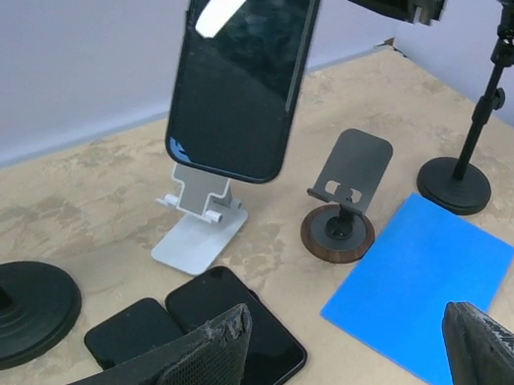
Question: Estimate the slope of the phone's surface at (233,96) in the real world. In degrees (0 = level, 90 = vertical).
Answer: 49 degrees

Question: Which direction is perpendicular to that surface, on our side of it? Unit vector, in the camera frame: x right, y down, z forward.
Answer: x=0.03, y=0.07, z=-1.00

